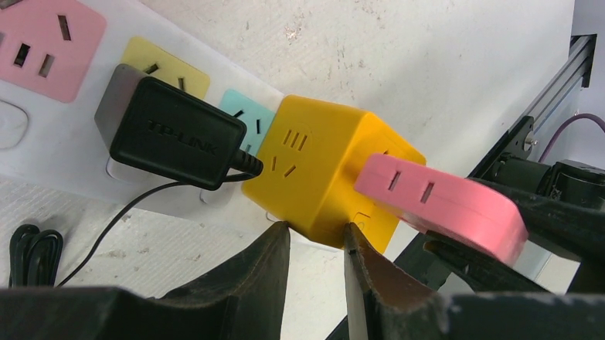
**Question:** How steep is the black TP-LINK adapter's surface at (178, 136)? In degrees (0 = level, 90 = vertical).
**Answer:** 6 degrees.

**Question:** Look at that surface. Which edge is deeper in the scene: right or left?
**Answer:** The right edge.

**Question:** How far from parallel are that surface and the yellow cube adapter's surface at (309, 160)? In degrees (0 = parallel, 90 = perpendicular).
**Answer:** 79 degrees.

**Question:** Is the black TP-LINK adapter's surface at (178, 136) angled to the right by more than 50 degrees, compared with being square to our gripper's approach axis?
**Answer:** Nope.

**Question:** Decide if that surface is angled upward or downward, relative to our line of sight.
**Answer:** Down.

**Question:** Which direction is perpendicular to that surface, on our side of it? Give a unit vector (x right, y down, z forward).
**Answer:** x=0.49, y=0.27, z=-0.83

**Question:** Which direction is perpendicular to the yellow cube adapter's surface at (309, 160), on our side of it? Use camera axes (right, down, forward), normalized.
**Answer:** x=-0.64, y=-0.31, z=-0.71

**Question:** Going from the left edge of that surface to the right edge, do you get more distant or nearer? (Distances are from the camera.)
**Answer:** Nearer.

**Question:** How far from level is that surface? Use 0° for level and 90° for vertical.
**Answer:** 85 degrees.

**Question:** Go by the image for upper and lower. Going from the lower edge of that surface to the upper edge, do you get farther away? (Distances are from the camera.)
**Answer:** Yep.

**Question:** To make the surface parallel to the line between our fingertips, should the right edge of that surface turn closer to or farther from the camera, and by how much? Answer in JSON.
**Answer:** {"turn": "farther", "degrees": 35}

